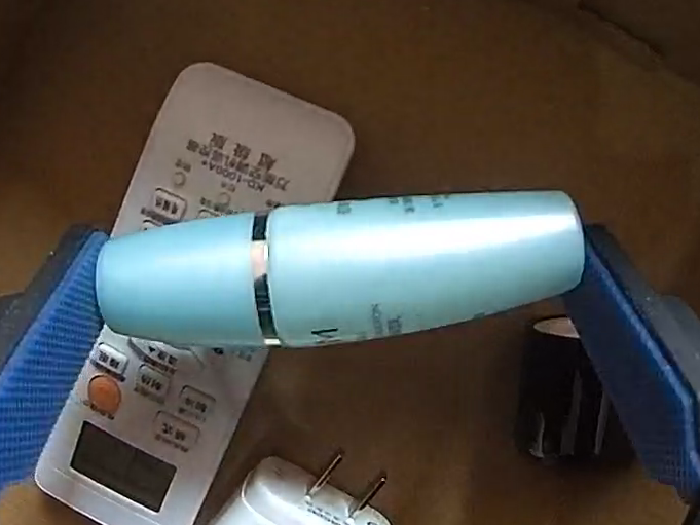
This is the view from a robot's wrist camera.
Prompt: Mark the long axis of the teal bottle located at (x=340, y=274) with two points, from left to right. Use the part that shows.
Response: (x=94, y=288) and (x=585, y=239)

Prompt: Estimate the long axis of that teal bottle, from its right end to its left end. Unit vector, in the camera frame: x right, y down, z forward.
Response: (-0.99, 0.10, 0.00)

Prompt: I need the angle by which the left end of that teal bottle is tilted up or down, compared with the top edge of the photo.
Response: Down by 6 degrees

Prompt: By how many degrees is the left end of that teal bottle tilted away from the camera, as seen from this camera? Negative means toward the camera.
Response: 1

